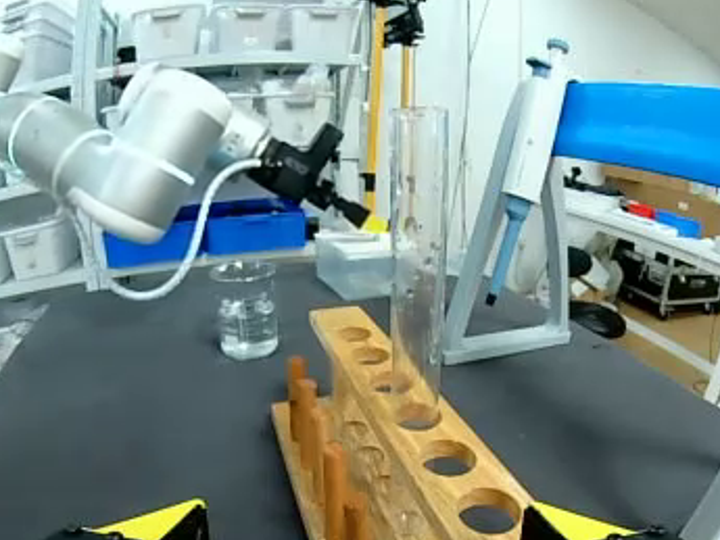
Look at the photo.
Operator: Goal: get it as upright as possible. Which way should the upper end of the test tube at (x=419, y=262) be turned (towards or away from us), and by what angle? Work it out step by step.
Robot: Ends: upper (x=418, y=106); lower (x=414, y=419)
Axis, lower to upper (right, down, forward): x=-0.03, y=-0.96, z=-0.29
Up: x=0.01, y=-0.96, z=-0.28
Result: turn it away from us by 1 deg
